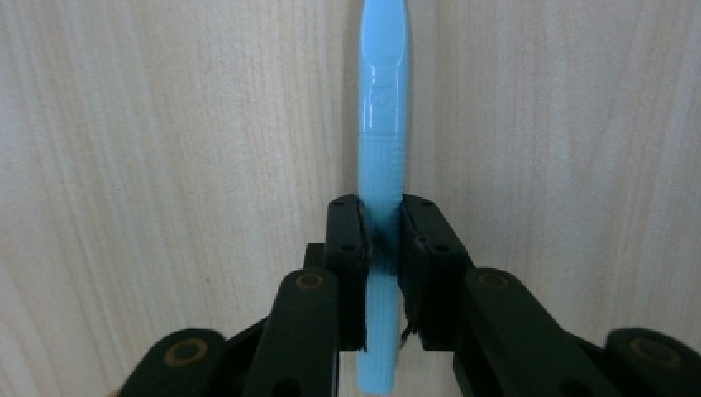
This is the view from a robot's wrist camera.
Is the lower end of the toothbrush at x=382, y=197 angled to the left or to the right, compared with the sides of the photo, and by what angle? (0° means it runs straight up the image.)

1 deg right

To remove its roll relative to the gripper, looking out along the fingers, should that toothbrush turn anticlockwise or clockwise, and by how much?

Turn it 2 deg clockwise

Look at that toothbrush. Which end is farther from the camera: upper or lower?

Lower

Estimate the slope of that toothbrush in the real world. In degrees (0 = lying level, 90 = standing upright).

1 deg

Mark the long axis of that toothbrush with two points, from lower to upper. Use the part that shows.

x=384, y=393 and x=380, y=0

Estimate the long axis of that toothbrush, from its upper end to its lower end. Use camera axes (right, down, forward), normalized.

[0.03, 0.97, 0.26]

